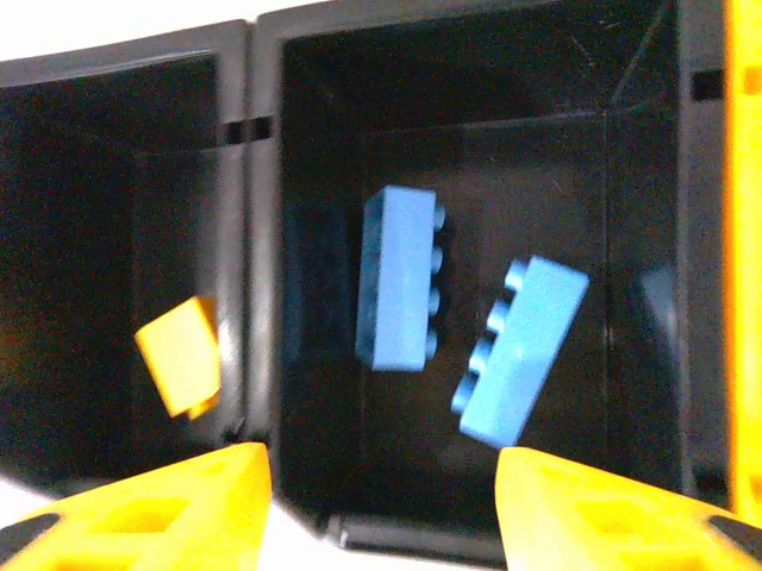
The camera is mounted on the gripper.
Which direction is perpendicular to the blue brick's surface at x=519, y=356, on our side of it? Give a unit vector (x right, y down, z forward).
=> x=-0.26, y=-0.02, z=-0.97
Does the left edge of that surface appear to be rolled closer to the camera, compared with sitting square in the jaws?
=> No
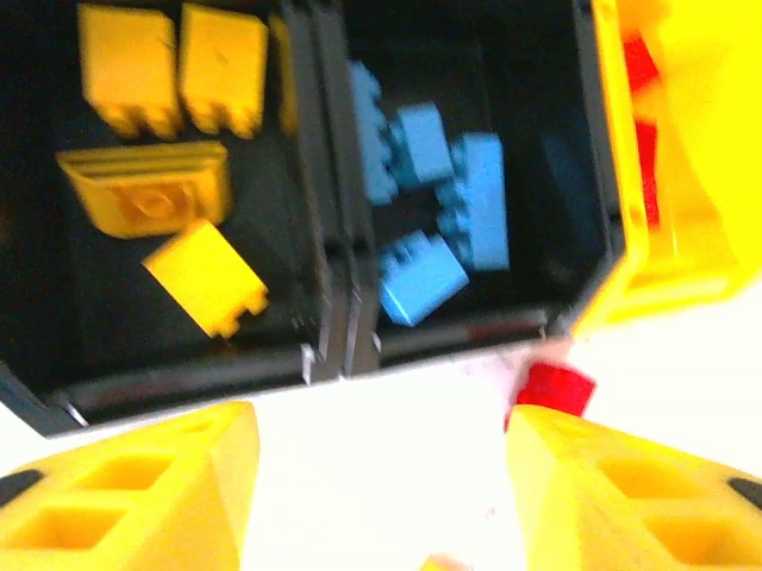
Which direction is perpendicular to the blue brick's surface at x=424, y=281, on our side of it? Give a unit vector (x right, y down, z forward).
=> x=0.28, y=0.00, z=-0.96
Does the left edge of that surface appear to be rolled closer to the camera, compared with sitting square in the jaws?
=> Yes
